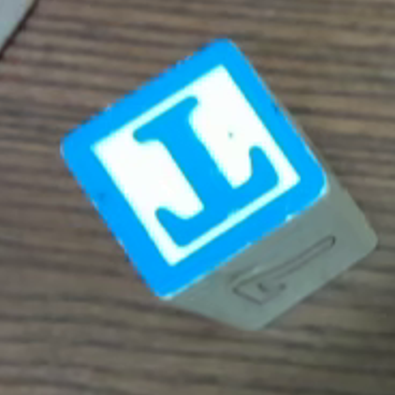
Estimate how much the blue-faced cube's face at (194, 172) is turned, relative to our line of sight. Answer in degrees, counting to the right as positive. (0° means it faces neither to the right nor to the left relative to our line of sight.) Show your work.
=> Normal (right, down, forward): (-0.44, -0.32, -0.84)
Result: -28
